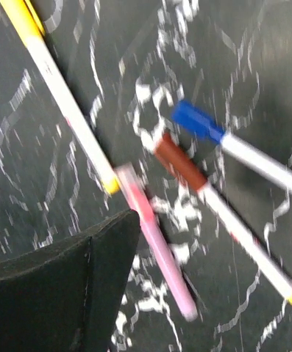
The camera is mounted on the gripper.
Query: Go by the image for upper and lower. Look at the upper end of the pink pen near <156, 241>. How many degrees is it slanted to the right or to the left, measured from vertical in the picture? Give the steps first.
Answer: Ends: upper <121, 165>; lower <193, 319>
Result: to the left by 25°
